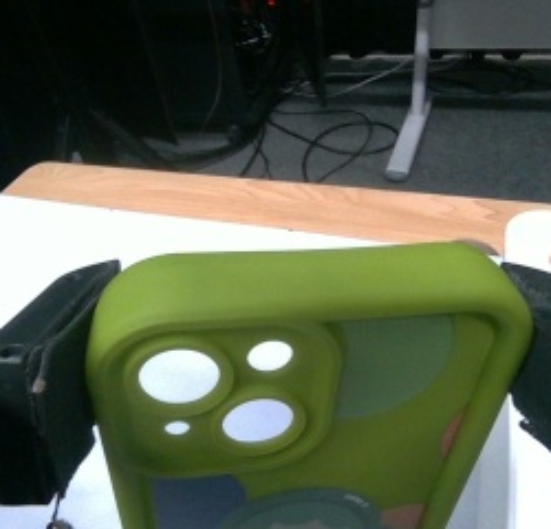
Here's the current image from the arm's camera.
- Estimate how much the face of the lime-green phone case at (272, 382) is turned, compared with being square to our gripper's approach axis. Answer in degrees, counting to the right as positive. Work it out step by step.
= Normal (right, down, forward): x=0.15, y=0.49, z=-0.86
Fingers: x=-0.04, y=-0.31, z=0.95
Result: 7
